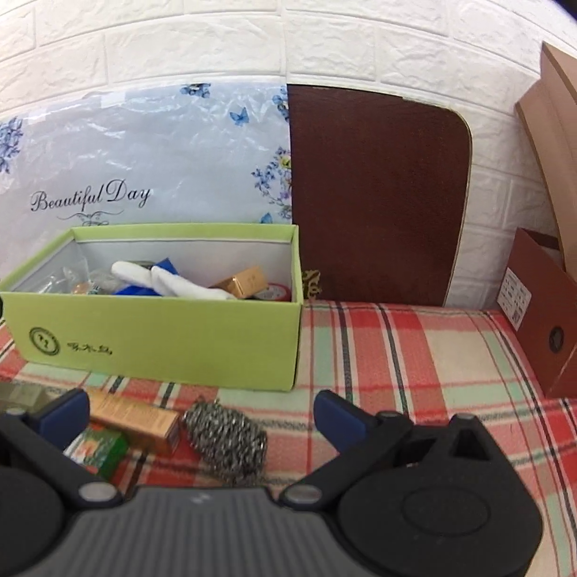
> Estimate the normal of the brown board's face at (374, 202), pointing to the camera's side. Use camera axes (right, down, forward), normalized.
[0.01, 0.45, -0.89]
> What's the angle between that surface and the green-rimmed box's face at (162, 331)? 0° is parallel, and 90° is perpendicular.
5°.
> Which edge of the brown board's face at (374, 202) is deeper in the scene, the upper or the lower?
The lower edge.
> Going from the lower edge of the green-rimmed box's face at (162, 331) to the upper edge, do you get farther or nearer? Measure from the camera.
Nearer.
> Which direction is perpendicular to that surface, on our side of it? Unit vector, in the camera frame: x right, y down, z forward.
[-0.01, 0.53, -0.85]
